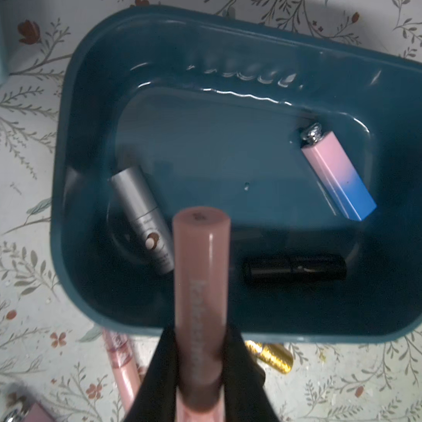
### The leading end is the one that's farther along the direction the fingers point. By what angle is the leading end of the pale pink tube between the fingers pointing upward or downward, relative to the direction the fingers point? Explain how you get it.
Ends: upper x=201, y=207; lower x=199, y=412
Axis, lower to upper (right, down, forward): x=0.02, y=-0.98, z=-0.22
Fingers: x=-0.05, y=-0.51, z=0.86
Result: 72 deg up

